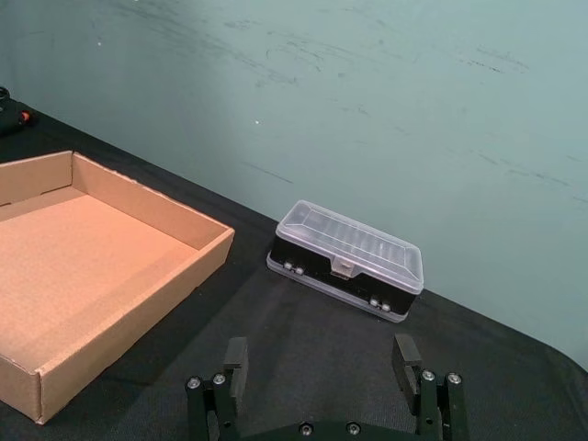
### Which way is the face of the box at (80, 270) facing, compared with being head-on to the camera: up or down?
Up

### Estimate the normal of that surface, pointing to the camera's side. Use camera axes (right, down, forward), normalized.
[0.32, -0.84, -0.43]

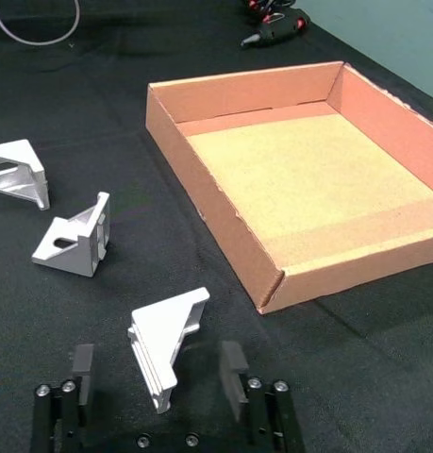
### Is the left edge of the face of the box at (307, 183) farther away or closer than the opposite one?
Closer

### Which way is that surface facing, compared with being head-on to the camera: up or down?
Up

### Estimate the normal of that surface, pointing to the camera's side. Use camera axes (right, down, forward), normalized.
[0.22, -0.65, -0.72]

